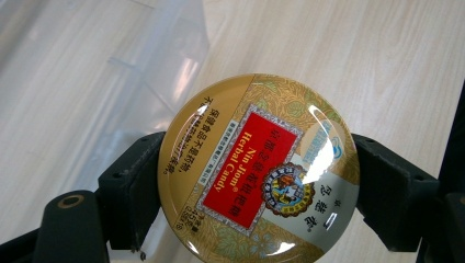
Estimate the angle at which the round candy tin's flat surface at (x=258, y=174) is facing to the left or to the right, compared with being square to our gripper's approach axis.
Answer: left by 1°
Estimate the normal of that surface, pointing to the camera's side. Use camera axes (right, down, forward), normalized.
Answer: x=-0.02, y=-0.06, z=-1.00
